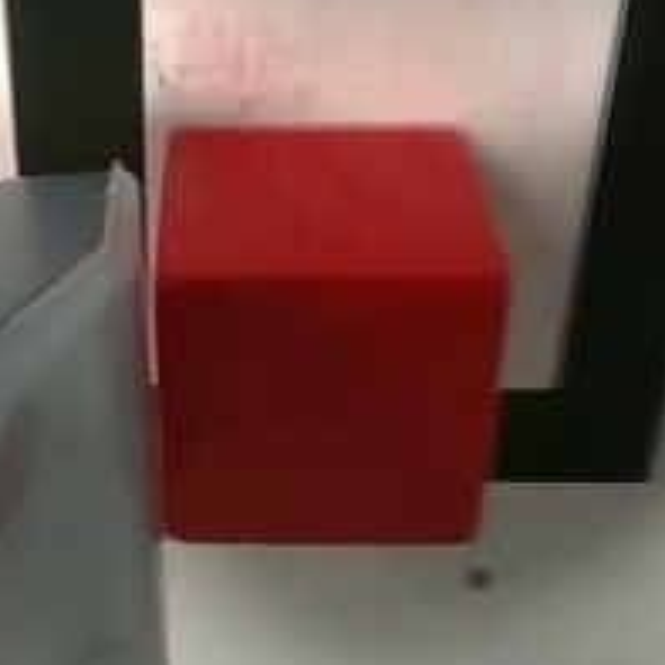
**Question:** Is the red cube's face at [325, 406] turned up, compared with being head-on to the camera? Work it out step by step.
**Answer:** Normal (right, down, forward): (0.09, 0.46, -0.88)
Result: no

